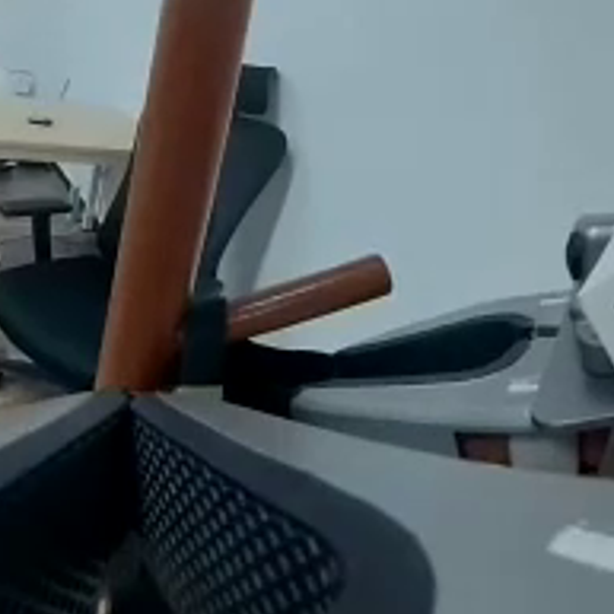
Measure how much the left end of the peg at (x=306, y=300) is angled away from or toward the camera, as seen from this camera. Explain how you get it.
Ends: left (x=224, y=324); right (x=389, y=272)
Axis, right to left (right, down, forward): x=-0.95, y=0.30, z=0.06
Result: 3° away from the camera
